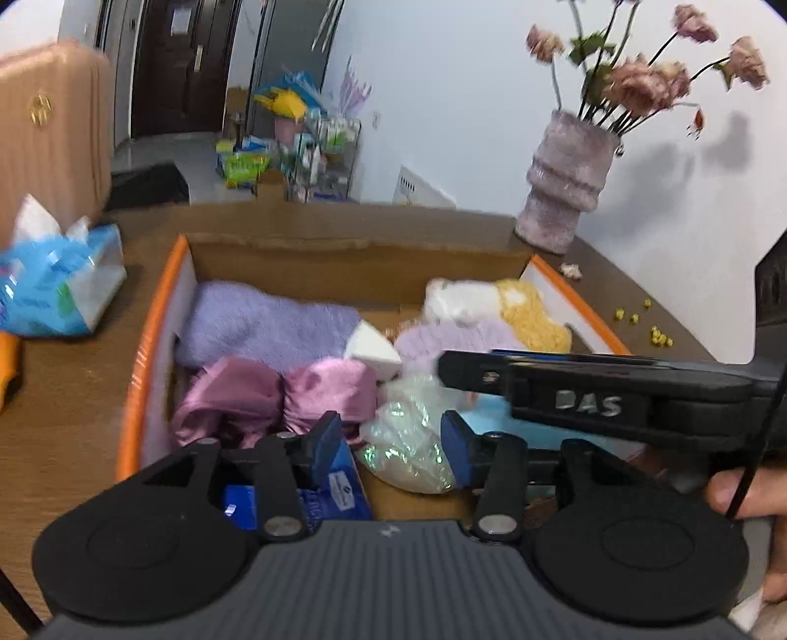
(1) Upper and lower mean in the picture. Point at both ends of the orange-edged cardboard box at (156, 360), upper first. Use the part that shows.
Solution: (192, 239) and (138, 485)
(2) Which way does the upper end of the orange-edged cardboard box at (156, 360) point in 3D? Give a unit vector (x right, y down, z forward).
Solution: (-0.29, -0.62, 0.73)
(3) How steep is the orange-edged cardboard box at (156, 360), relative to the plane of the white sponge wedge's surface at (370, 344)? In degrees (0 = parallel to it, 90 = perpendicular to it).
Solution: 3 degrees
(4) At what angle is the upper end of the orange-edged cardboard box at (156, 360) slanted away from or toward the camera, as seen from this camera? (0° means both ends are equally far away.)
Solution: Away by 50 degrees
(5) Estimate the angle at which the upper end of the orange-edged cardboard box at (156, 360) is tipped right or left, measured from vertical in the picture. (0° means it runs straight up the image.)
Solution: Right by 13 degrees
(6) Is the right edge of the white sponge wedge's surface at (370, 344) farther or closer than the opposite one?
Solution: Farther
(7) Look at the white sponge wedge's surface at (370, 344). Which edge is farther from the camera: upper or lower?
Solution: Upper
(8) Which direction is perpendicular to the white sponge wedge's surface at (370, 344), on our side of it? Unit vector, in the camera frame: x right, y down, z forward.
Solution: (0.38, -0.74, -0.55)
